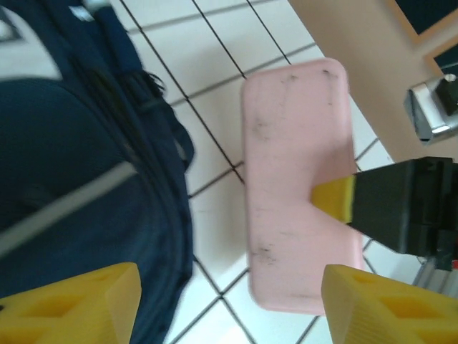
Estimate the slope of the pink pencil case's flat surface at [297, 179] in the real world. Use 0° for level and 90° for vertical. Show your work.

Normal (right, down, forward): x=-0.32, y=-0.13, z=-0.94
Up: x=0.45, y=-0.30, z=-0.84
Result: 47°

